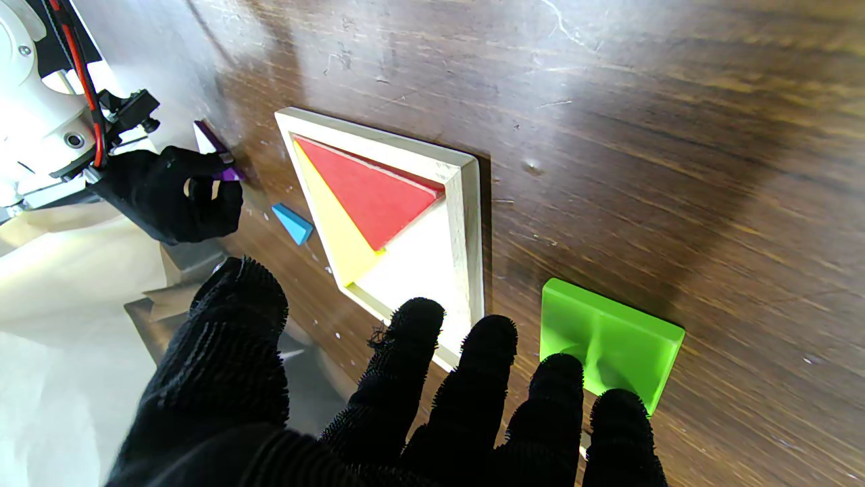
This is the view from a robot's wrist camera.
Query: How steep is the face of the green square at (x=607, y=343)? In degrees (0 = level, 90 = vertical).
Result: 1 degree.
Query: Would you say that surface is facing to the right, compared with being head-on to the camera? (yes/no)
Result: No.
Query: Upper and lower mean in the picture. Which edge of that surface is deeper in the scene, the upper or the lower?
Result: Lower.
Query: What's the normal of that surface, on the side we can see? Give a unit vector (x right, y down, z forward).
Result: (-0.69, 0.49, -0.53)
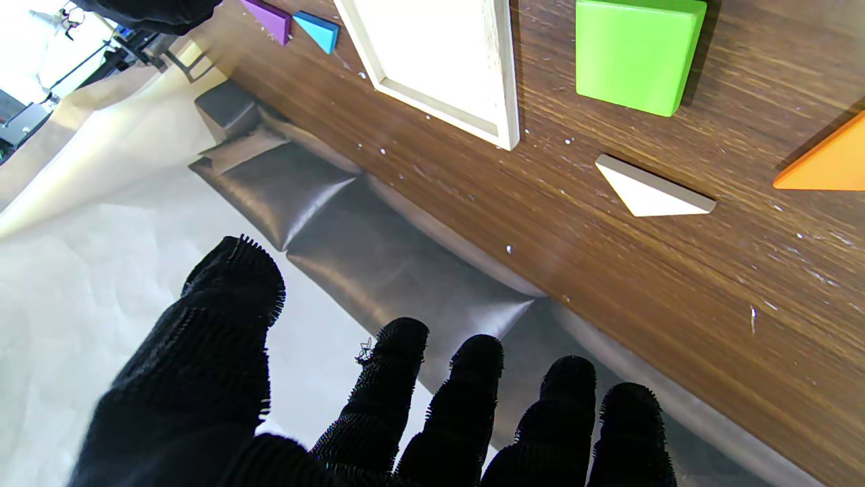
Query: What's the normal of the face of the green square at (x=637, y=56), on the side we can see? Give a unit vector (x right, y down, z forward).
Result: (-0.65, 0.73, -0.20)
